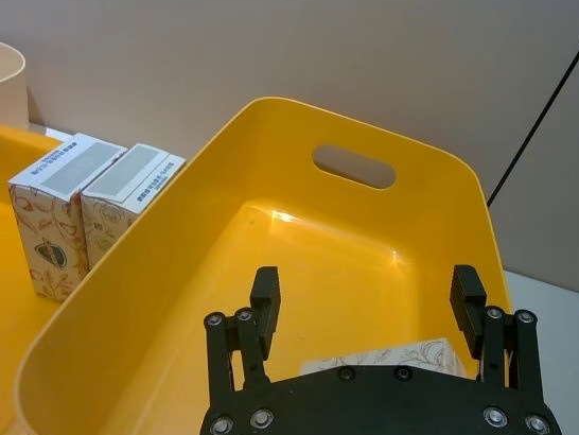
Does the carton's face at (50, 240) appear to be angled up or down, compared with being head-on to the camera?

Down

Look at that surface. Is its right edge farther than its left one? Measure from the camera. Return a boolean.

False

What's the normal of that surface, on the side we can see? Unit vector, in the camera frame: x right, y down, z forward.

x=-0.23, y=0.61, z=-0.76

